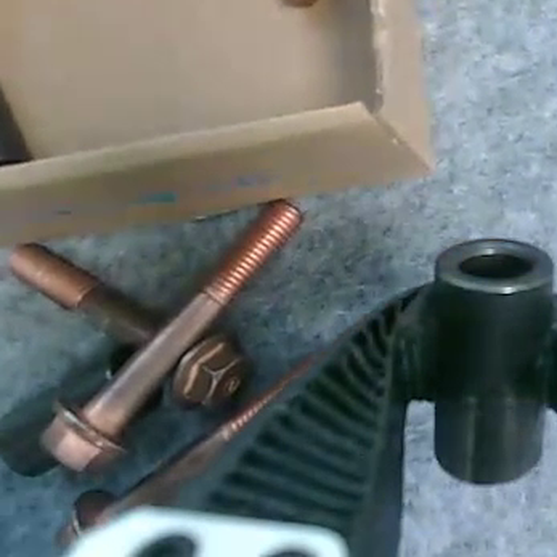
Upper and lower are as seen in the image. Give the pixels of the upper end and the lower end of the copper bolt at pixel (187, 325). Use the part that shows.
(292, 205) and (65, 466)
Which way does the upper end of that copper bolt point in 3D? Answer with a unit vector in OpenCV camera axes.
(0.61, -0.78, 0.16)
